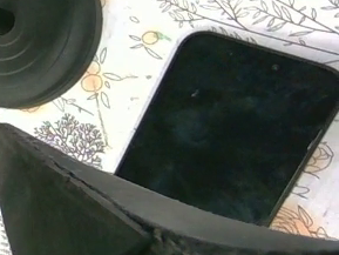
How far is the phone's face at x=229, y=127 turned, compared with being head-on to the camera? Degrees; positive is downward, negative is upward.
-3

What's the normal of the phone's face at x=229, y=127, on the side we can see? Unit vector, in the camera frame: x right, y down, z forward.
(-0.22, -0.04, -0.98)

